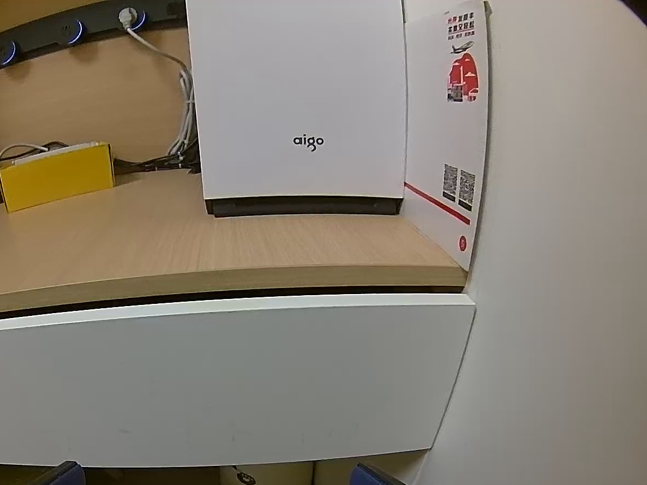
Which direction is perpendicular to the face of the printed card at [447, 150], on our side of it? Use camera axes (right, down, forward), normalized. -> [-0.99, 0.00, -0.16]
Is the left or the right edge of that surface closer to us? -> the right edge
